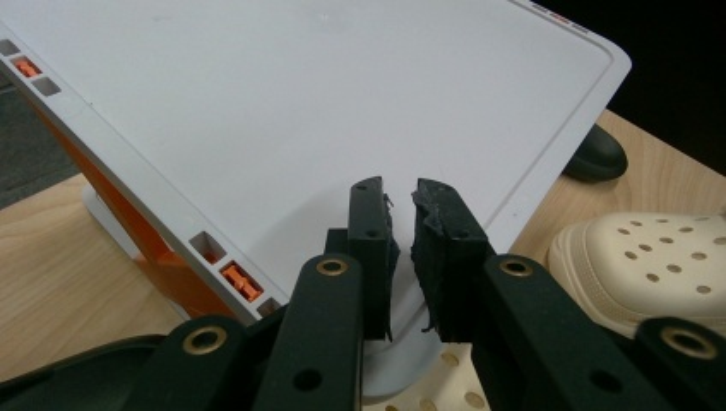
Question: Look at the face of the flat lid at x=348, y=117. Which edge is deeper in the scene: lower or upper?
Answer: Upper

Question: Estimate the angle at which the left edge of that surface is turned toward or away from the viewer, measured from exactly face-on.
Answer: 12° toward

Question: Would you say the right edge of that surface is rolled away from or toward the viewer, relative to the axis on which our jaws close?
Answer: Away

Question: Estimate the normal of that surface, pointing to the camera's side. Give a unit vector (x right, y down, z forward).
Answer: (0.17, -0.57, -0.81)

